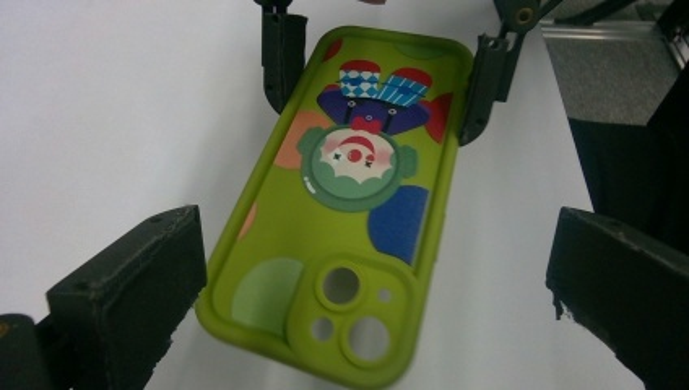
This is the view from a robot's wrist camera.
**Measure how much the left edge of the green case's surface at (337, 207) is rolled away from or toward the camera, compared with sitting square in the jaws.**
5 degrees away from the camera

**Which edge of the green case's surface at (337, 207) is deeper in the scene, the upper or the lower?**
the upper edge

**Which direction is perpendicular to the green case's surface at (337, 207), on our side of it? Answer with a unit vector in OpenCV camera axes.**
[-0.08, -0.47, -0.88]

